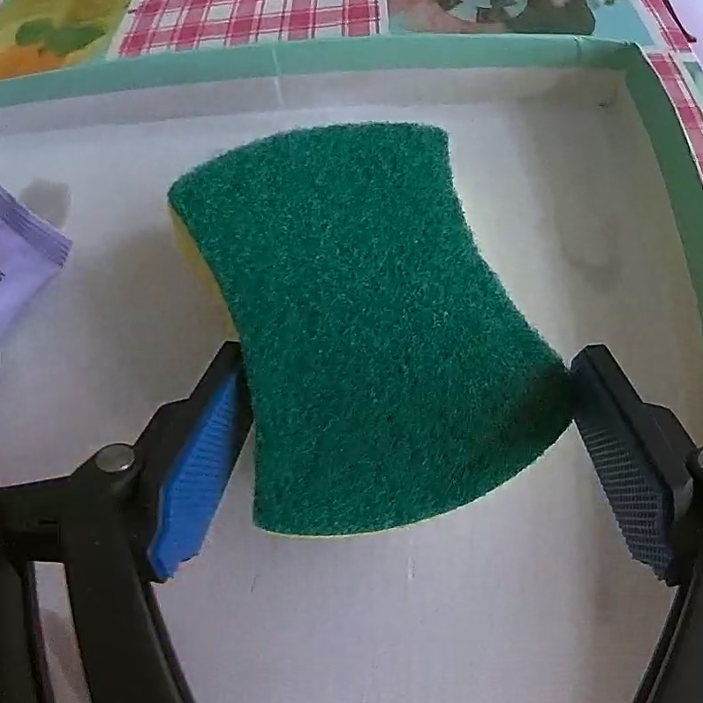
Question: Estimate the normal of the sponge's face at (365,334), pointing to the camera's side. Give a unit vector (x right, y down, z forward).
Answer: [0.08, -0.30, -0.95]

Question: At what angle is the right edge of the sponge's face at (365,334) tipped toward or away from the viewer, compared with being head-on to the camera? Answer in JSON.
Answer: {"direction": "away", "degrees": 6}

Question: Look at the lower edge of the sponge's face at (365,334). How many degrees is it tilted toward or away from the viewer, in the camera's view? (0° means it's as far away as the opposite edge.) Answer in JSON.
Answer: {"direction": "toward", "degrees": 19}

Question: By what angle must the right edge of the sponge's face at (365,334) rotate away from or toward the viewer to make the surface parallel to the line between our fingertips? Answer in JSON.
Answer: {"turn": "toward", "degrees": 9}

